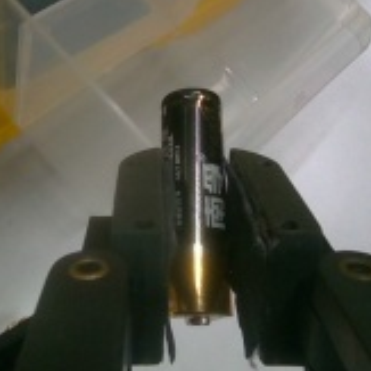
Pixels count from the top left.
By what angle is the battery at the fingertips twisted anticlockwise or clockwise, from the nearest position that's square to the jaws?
3° anticlockwise.
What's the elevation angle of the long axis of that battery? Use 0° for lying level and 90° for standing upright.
10°.
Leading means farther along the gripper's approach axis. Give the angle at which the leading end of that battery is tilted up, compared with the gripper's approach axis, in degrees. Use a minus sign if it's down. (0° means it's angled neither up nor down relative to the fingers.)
58
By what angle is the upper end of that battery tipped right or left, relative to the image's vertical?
4° left.
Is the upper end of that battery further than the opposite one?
Yep.
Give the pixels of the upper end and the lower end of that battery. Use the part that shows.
column 188, row 89 and column 203, row 324
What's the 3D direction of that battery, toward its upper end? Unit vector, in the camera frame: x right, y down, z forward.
(-0.05, -0.98, 0.20)
